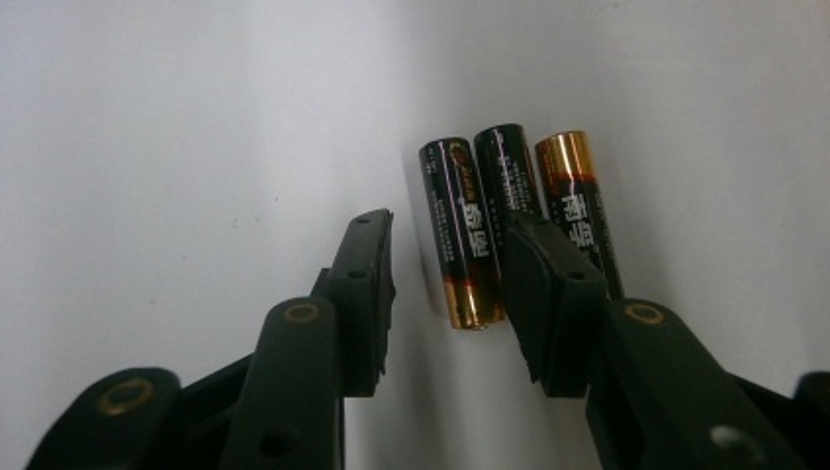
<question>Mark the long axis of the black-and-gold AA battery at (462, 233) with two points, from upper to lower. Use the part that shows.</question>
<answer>(445, 138) and (480, 328)</answer>
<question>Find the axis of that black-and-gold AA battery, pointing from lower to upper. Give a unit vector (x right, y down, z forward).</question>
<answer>x=-0.17, y=-0.98, z=0.11</answer>
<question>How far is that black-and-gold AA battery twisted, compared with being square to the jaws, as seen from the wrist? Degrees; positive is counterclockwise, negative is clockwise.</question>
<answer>11</answer>
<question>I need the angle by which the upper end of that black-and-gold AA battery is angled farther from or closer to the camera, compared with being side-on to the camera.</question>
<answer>5 deg farther</answer>
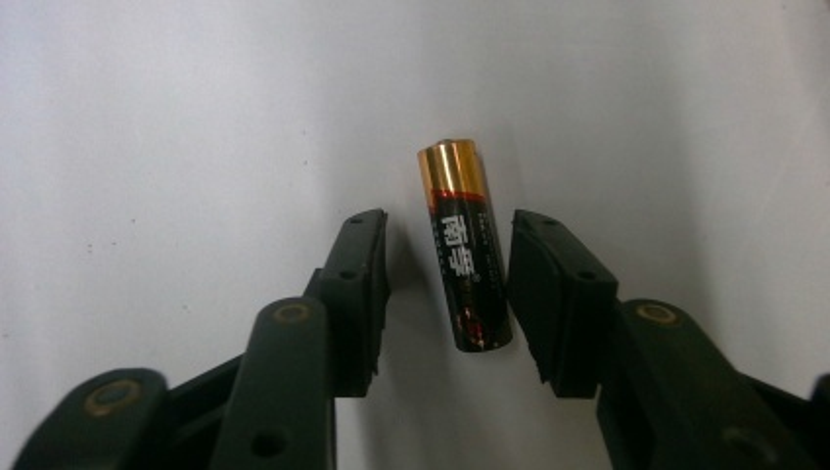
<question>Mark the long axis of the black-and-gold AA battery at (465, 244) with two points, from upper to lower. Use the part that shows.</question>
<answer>(443, 141) and (488, 350)</answer>
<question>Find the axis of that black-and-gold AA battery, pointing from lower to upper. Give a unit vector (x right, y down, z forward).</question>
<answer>x=-0.21, y=-0.98, z=0.00</answer>
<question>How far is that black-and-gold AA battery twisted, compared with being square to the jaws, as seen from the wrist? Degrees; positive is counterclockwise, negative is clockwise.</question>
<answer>13</answer>
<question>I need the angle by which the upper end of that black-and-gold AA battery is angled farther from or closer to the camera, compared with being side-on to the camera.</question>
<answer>3 deg closer</answer>
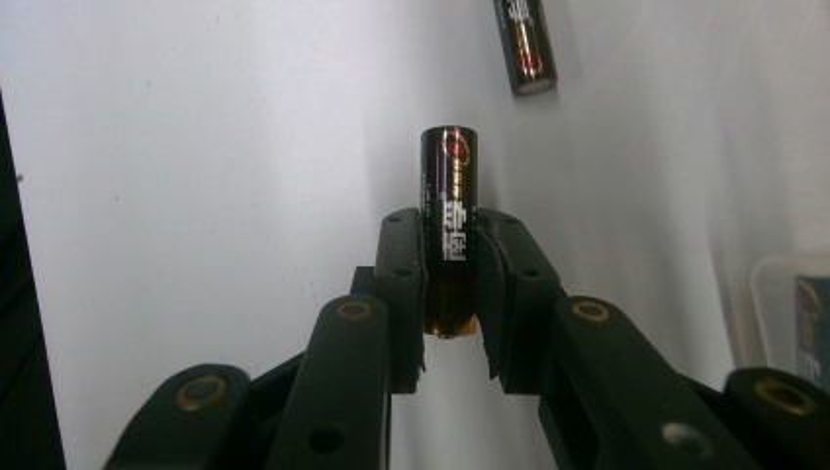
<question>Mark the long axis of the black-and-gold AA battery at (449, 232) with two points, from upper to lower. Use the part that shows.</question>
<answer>(450, 126) and (448, 337)</answer>
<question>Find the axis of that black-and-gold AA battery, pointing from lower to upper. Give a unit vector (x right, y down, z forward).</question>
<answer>x=0.01, y=-1.00, z=0.05</answer>
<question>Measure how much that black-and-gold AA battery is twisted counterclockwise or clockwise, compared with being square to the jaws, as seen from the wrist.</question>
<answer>1 deg CW</answer>
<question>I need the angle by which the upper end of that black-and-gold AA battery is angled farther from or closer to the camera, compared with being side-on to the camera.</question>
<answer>3 deg farther</answer>
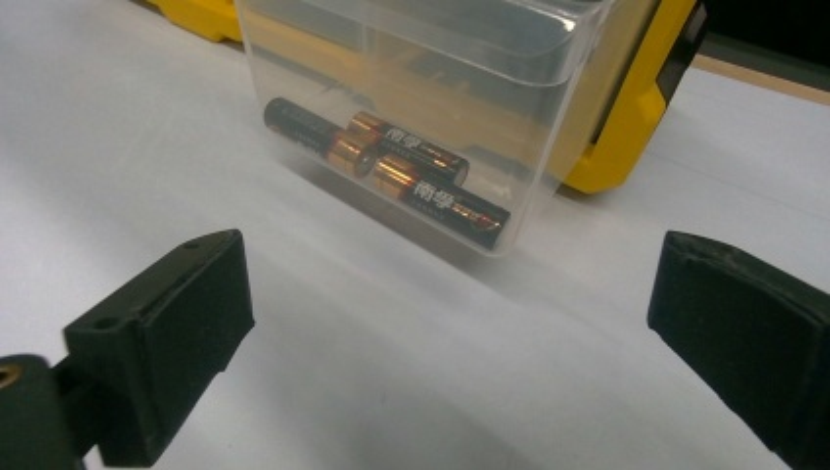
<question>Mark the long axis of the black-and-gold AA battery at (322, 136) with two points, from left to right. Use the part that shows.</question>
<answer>(266, 107) and (373, 164)</answer>
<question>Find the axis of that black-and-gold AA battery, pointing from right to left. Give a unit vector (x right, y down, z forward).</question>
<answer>x=-0.81, y=-0.48, z=0.34</answer>
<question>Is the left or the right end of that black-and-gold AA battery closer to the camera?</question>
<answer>Right</answer>
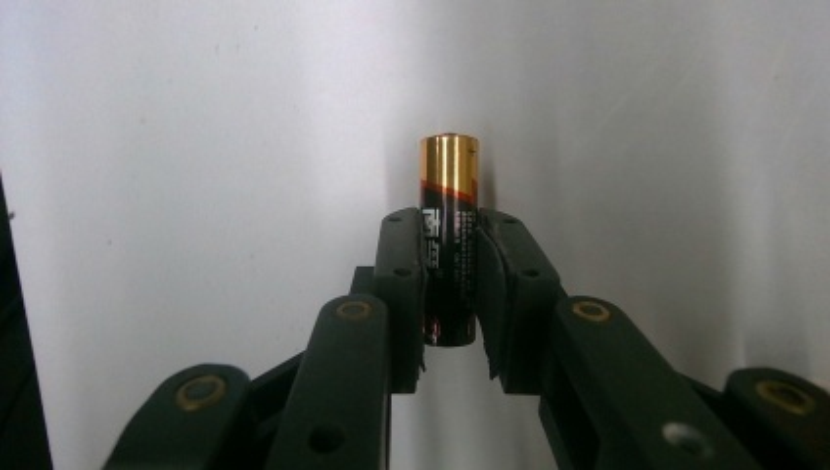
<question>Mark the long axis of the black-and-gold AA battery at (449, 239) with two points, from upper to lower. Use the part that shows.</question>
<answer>(450, 133) and (448, 345)</answer>
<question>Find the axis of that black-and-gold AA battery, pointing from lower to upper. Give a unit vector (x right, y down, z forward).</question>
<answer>x=0.00, y=-0.99, z=-0.15</answer>
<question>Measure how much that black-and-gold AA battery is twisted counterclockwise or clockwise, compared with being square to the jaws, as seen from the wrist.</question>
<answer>0 deg</answer>
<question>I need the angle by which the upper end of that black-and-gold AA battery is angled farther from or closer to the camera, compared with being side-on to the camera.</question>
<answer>10 deg closer</answer>
